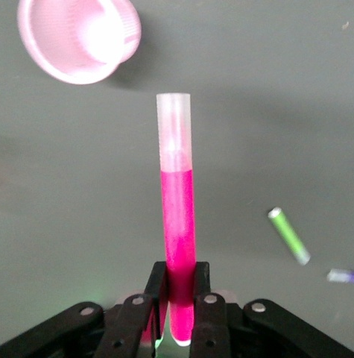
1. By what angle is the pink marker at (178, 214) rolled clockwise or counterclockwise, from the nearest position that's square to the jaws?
0 degrees
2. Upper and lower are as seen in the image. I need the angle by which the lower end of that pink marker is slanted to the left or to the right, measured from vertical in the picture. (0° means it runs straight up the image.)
2 degrees to the right
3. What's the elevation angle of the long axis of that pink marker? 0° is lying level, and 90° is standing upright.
17 degrees
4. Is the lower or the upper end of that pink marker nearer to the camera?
the upper end
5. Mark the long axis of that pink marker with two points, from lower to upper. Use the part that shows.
(184, 345) and (173, 93)
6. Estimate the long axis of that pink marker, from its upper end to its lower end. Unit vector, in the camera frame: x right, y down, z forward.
(0.04, 0.98, 0.21)
